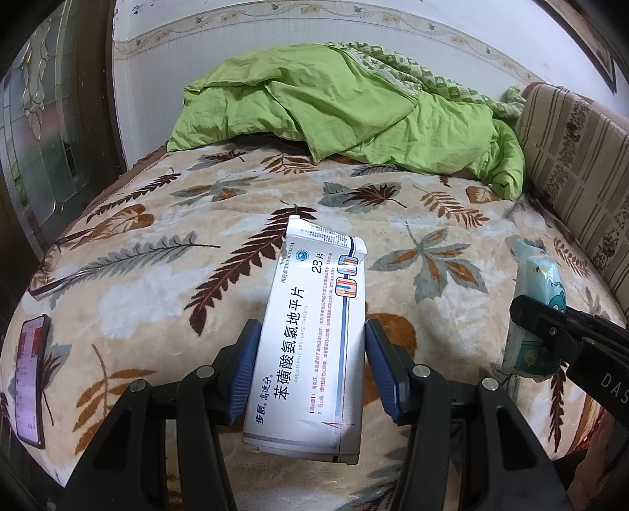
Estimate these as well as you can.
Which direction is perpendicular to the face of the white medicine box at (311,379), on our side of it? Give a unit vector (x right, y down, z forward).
(0.14, -0.65, -0.74)
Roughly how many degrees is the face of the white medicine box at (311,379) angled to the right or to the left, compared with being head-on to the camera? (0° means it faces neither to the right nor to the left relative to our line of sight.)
Right by 8 degrees
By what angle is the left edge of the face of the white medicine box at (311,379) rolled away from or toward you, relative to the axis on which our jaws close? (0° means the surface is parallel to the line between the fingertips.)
Toward by 7 degrees
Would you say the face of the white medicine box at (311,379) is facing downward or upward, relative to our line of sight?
Up
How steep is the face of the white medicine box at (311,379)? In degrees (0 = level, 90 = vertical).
10 degrees
